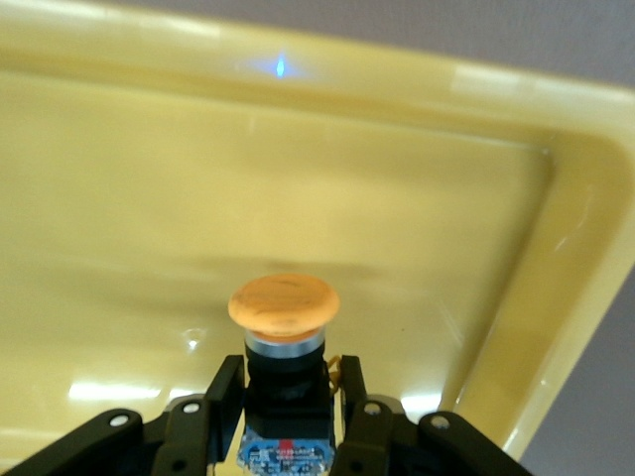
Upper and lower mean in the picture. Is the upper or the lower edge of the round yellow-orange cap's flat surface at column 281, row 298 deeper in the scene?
the upper edge
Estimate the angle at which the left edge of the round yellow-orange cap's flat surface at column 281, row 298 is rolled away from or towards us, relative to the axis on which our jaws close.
towards us by 2 deg
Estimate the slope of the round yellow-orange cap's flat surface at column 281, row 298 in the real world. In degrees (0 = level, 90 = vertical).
87 deg
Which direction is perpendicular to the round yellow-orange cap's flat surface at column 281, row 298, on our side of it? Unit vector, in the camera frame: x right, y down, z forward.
[0.02, -0.87, -0.49]
